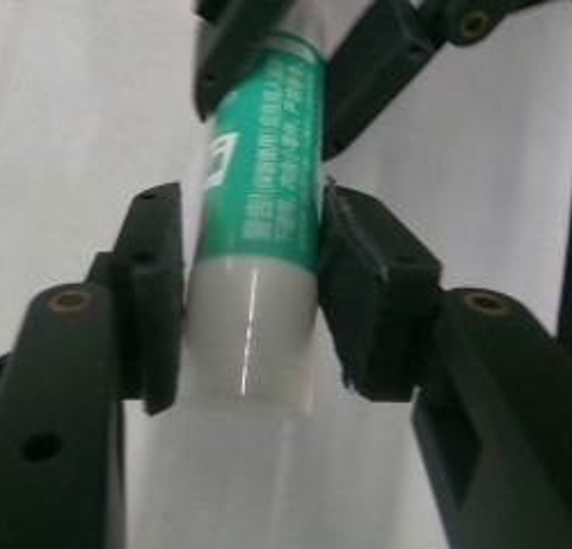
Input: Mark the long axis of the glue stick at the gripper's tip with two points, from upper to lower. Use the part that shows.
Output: (288, 0) and (235, 407)
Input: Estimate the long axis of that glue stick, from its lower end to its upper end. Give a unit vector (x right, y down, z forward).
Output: (0.10, -0.93, 0.35)
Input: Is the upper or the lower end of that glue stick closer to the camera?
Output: Lower
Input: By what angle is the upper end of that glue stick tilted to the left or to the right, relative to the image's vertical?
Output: Right by 7°
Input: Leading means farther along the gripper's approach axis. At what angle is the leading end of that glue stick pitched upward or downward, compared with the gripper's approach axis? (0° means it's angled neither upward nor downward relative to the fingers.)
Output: Up by 53°
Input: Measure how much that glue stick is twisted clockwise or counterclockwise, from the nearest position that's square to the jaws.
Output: CW by 10°
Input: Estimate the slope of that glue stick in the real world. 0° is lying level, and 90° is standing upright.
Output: 13°
